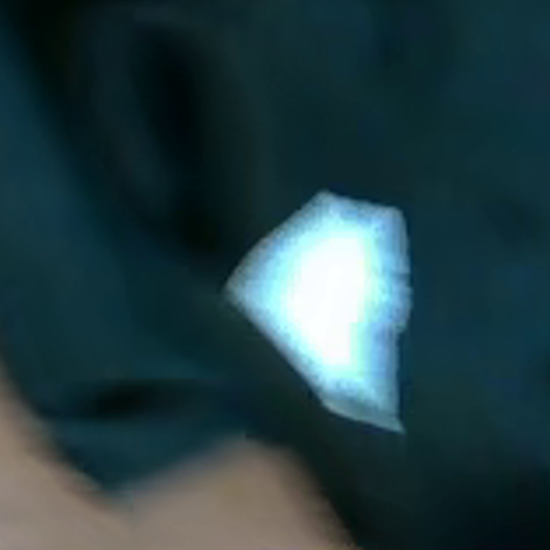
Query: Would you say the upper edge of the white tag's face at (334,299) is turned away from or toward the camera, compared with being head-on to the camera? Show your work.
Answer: Normal (right, down, forward): x=0.72, y=0.15, z=-0.68
Result: Toward.
